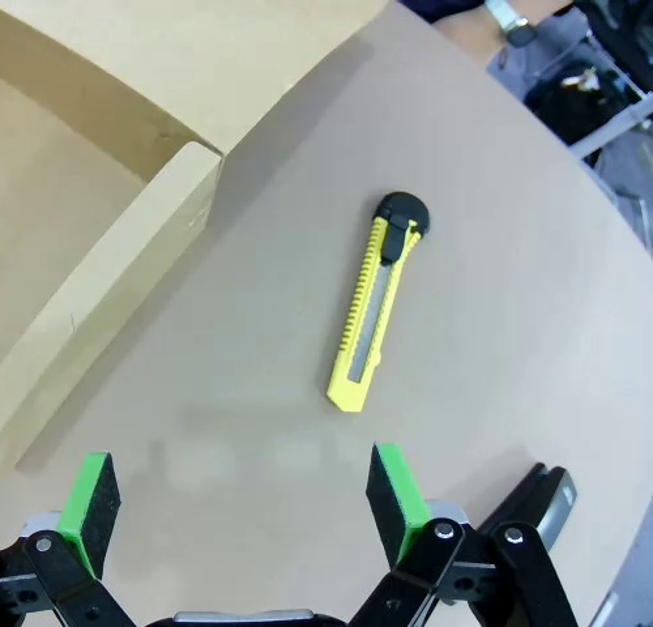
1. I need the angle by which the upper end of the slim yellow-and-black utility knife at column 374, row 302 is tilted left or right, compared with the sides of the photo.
16° right
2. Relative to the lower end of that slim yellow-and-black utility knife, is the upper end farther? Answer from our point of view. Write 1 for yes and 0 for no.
1
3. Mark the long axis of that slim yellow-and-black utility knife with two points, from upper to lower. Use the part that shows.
column 404, row 192 and column 339, row 410
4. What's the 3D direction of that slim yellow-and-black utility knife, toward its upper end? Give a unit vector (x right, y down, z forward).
x=0.30, y=-0.93, z=0.23
